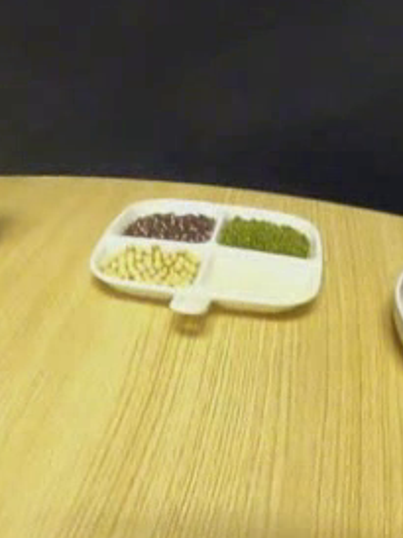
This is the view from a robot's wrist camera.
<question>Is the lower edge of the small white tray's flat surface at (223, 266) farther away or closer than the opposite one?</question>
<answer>Closer</answer>
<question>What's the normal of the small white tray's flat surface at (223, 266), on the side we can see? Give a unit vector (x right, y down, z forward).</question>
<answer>(0.04, -0.86, -0.51)</answer>
